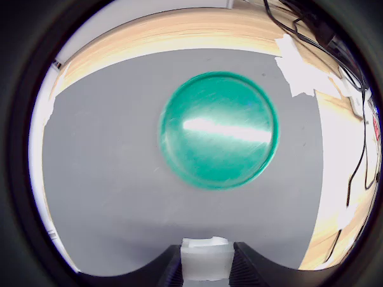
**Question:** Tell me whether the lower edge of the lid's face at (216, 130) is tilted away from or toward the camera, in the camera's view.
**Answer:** Toward the camera

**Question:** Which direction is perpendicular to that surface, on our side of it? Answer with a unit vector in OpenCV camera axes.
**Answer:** (-0.11, -0.12, -0.99)

